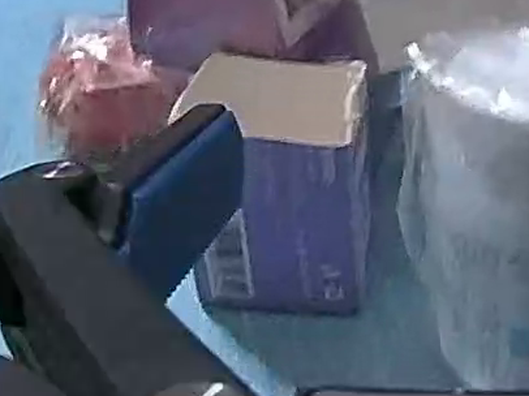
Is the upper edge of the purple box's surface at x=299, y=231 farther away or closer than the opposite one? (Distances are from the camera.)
closer
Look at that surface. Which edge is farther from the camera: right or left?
left
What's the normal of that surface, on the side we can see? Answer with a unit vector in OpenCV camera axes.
(-0.20, 0.60, -0.78)
